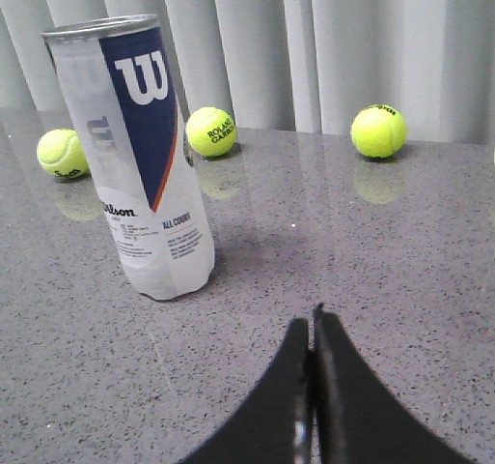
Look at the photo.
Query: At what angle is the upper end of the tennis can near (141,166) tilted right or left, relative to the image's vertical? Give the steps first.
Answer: Ends: upper (96,19); lower (179,296)
Result: 17° left
